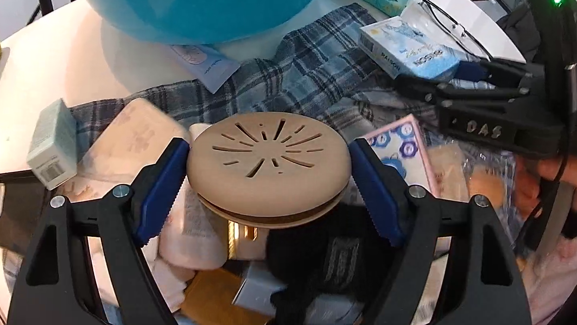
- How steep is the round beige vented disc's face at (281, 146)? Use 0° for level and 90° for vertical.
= 28°.
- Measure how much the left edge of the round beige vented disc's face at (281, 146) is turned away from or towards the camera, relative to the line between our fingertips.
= 1° away.
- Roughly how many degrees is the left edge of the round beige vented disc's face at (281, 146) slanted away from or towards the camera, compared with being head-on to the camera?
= 1° towards.
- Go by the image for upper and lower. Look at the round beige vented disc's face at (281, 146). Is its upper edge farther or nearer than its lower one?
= Farther.
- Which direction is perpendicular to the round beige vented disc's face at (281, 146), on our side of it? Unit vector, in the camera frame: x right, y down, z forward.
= x=0.03, y=-0.72, z=-0.69
